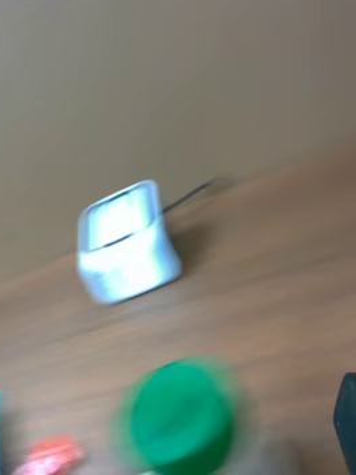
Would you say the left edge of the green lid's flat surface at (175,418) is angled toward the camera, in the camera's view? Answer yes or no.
no

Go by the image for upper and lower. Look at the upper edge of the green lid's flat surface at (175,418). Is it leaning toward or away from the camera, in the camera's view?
away

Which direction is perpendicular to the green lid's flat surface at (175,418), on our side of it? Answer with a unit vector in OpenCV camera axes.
(-0.47, -0.77, -0.42)

